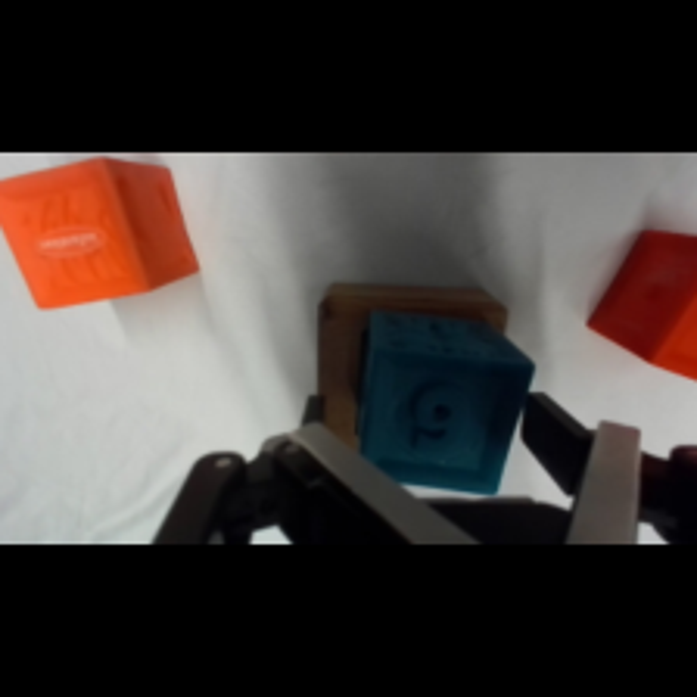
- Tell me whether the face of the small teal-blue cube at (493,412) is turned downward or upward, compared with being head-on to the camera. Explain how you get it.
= Normal (right, down, forward): x=-0.10, y=0.30, z=-0.95
Result: down
